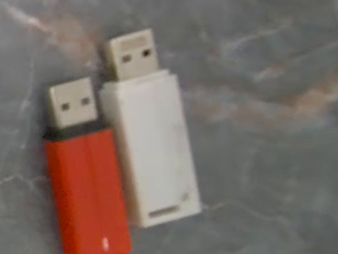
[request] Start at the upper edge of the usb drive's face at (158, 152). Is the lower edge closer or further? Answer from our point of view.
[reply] further
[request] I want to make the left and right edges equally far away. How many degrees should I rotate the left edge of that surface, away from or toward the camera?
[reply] turn it away from the camera by 39 degrees
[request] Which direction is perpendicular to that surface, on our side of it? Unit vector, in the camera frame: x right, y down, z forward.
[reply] (0.64, 0.07, -0.76)
